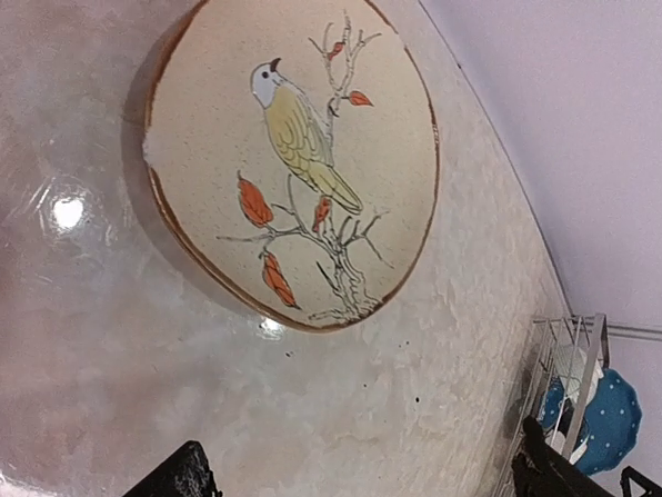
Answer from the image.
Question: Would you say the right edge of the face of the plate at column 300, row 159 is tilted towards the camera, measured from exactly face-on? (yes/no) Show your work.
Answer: Normal (right, down, forward): [0.68, 0.01, -0.73]
Result: no

